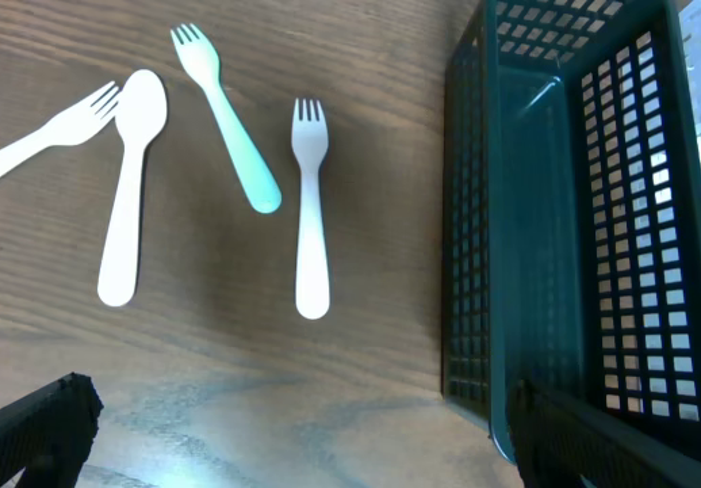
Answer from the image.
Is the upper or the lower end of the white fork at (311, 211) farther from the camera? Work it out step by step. Ends: upper (309, 99); lower (312, 319)
Axis, lower to upper (right, down, forward): x=-0.03, y=-0.98, z=0.21
Result: upper
